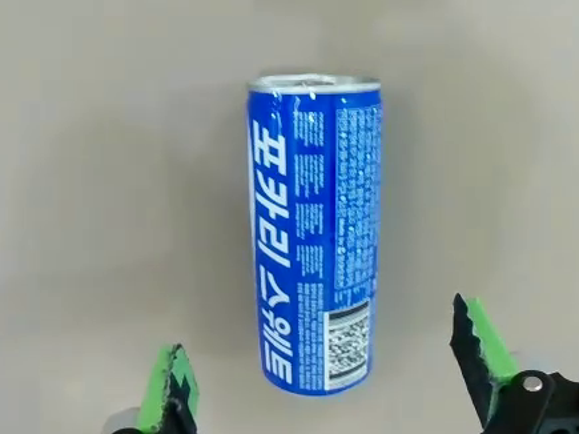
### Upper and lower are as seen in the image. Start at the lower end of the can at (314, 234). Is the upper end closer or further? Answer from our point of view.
closer

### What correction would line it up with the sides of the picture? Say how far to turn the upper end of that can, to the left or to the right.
turn it to the right by 3°

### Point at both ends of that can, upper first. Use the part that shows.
(304, 74) and (322, 394)

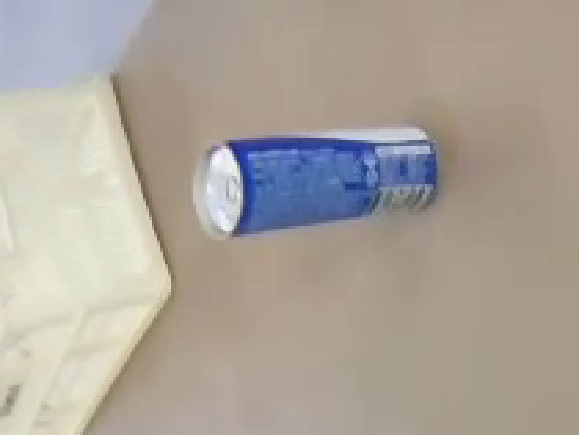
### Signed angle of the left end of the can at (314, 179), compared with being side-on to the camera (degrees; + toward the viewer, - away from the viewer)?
30

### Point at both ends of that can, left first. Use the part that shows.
(193, 200) and (435, 164)

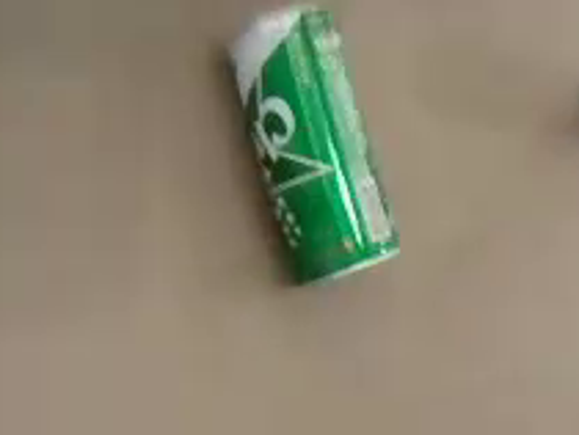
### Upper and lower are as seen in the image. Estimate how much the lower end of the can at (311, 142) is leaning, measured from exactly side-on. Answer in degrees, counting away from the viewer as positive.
-5

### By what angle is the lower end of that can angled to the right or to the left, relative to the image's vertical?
to the right by 17°

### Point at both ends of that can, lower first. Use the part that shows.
(352, 272) and (274, 13)

